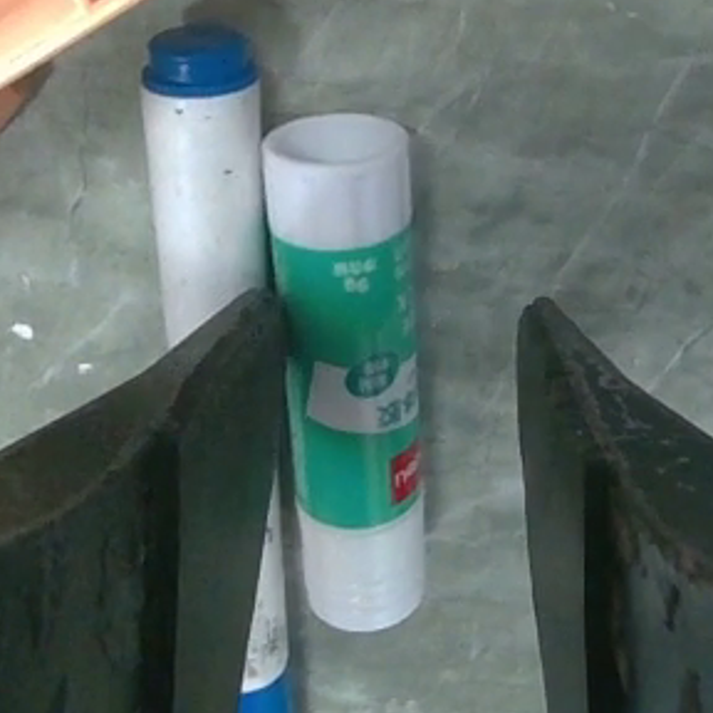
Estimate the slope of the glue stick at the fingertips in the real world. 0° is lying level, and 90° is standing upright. 5°.
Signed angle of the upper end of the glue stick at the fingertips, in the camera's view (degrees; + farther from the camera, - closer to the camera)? -31
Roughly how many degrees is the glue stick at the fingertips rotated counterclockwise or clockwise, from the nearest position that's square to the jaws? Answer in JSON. {"direction": "CCW", "degrees": 3}
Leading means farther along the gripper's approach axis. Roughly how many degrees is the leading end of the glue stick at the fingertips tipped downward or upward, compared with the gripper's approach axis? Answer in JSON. {"direction": "up", "degrees": 59}
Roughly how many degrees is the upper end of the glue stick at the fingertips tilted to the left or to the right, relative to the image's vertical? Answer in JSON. {"direction": "left", "degrees": 4}
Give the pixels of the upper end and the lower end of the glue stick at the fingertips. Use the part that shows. column 330, row 114 and column 369, row 632
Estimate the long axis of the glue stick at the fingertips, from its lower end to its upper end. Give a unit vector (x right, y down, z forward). x=-0.07, y=-0.87, z=-0.48
